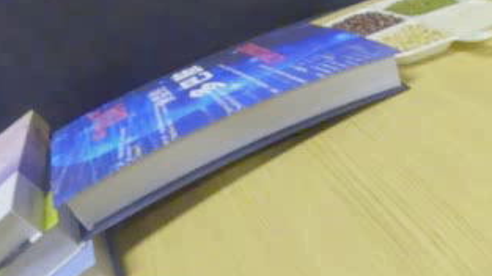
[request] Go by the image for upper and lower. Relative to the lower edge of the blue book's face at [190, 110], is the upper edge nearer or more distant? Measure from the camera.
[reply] more distant
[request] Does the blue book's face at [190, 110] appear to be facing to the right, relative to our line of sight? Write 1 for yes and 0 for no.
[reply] 0
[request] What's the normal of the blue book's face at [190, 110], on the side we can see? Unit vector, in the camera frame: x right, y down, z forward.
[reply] (-0.34, -0.82, -0.46)
